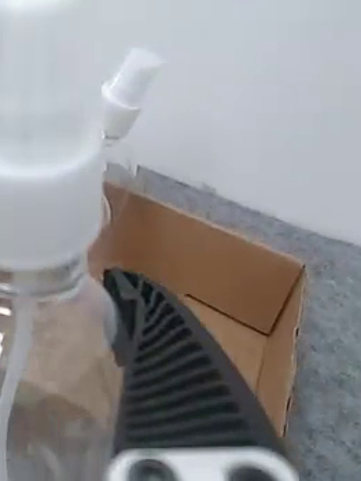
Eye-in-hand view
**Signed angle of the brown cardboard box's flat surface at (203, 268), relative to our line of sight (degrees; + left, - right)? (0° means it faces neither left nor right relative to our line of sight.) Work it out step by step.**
Normal (right, down, forward): [-0.24, 0.48, -0.84]
Result: 15

